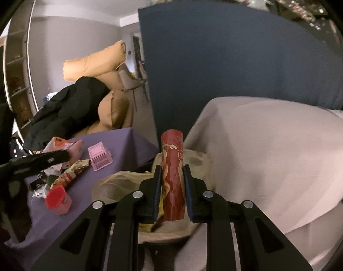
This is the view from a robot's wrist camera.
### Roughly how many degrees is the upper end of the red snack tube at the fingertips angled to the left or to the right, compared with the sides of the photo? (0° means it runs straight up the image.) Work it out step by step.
Ends: upper [172, 129]; lower [173, 221]
Result: Left by 1°

